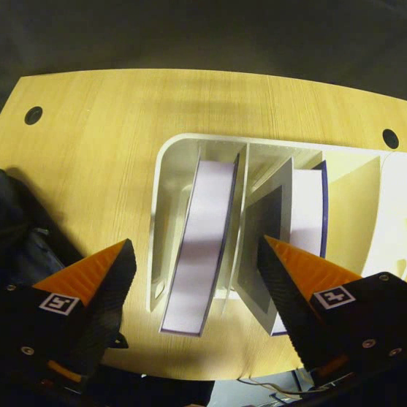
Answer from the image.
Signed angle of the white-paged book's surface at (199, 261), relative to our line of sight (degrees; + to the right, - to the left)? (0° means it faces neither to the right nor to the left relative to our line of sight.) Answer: 0
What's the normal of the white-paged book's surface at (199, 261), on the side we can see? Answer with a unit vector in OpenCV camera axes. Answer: (0.02, -0.15, -0.99)
